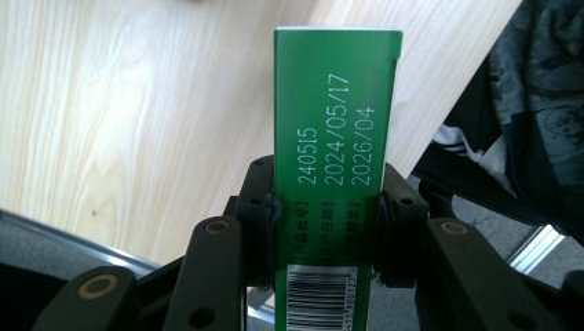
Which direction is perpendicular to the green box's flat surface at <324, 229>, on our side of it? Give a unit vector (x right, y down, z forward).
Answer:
x=-0.04, y=0.25, z=-0.97
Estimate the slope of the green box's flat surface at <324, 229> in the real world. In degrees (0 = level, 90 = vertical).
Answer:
8 deg
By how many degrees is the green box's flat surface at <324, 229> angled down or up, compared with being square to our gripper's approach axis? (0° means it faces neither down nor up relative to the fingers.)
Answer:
up by 3 deg
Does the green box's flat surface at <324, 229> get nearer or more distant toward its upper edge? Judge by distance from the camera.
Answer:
nearer
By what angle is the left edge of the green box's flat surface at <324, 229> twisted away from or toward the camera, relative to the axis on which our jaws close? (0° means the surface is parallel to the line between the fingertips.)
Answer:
away by 2 deg
